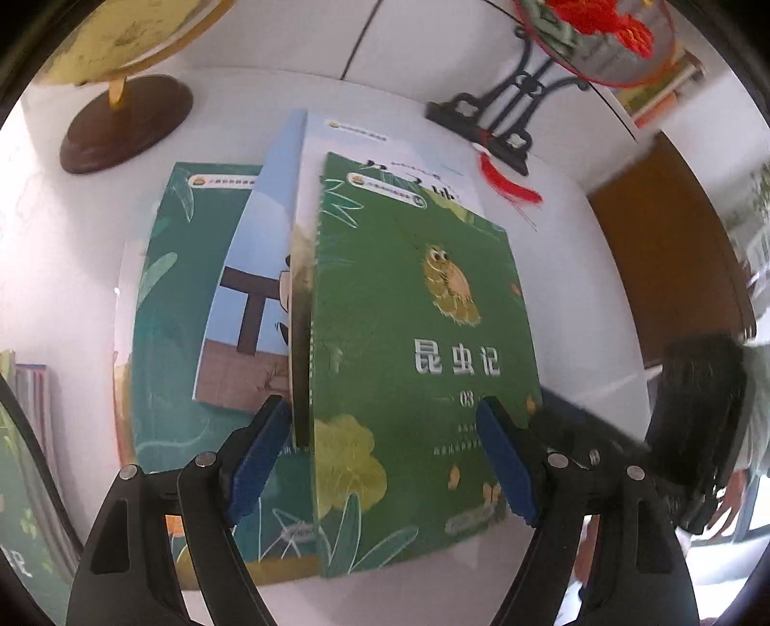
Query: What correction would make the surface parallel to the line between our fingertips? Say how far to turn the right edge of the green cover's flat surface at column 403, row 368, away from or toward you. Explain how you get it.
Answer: Normal (right, down, forward): x=0.48, y=-0.33, z=-0.81
Line between the fingertips: x=1.00, y=0.01, z=0.02
Result: Turn it toward me by 27°.
